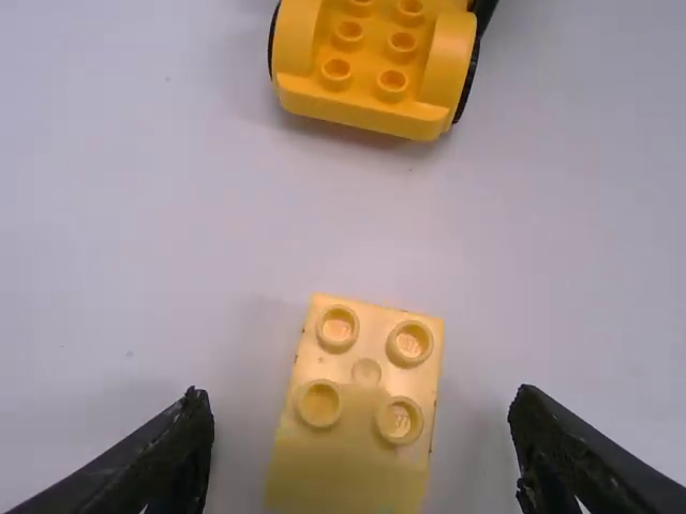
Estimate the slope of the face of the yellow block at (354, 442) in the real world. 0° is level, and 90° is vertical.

3 degrees.

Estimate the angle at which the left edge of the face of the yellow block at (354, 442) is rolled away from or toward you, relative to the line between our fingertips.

3 degrees toward me.

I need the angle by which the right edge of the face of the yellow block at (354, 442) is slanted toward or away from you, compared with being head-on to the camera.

3 degrees away from me.

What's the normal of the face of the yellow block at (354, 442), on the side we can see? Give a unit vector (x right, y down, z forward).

(0.02, -0.33, -0.94)

